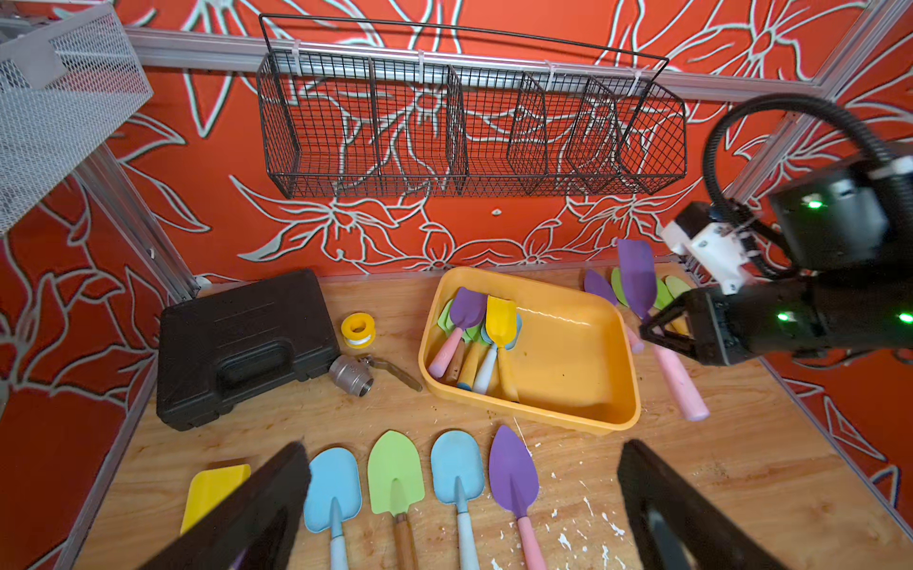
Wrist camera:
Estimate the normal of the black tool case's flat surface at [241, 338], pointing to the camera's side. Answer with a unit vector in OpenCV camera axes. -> (0.10, -0.67, -0.74)
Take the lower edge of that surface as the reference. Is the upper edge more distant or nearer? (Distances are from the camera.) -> more distant
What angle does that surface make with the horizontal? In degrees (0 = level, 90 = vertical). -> 0 degrees
